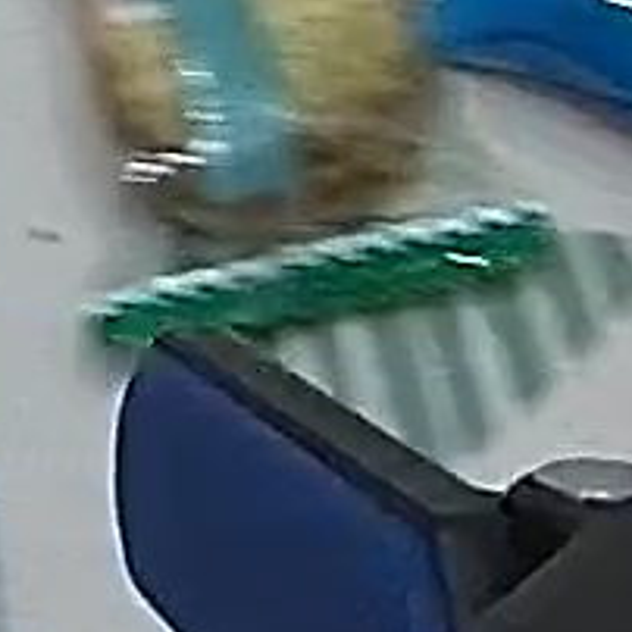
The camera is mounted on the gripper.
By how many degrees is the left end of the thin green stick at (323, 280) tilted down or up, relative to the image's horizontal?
down by 10 deg
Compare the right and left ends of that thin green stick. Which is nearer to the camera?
left
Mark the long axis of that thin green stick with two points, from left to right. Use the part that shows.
(87, 322) and (558, 234)
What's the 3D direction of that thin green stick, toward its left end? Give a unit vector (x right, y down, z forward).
[-0.97, 0.16, -0.16]
